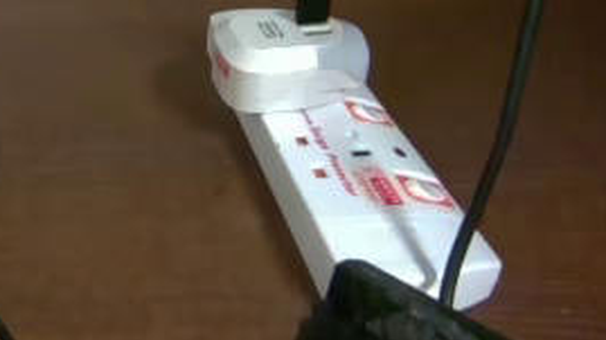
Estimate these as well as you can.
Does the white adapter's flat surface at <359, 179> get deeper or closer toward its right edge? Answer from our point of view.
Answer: deeper
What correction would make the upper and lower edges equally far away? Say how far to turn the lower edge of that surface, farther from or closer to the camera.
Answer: turn it 48° farther from the camera
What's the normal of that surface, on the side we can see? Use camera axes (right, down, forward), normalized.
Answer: x=0.16, y=-0.74, z=-0.66
